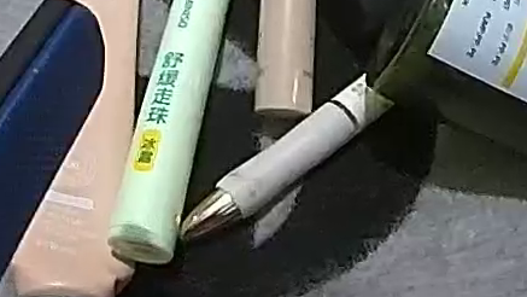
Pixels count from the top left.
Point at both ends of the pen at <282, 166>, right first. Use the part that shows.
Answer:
<379, 90> and <182, 239>
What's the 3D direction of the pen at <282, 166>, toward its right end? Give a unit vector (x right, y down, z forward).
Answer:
[0.77, -0.60, 0.23]
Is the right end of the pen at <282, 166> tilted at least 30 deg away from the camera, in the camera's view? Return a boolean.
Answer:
False
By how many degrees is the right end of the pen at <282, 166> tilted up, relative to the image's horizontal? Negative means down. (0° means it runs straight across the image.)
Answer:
37
